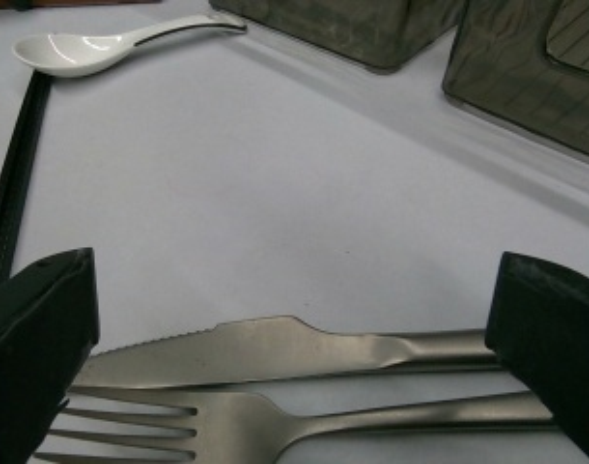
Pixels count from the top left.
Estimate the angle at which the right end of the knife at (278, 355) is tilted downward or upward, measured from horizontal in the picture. up by 3 degrees
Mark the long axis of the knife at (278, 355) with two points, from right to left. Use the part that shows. (492, 343) and (75, 364)
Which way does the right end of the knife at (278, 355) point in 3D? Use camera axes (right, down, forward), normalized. [1.00, -0.08, -0.01]
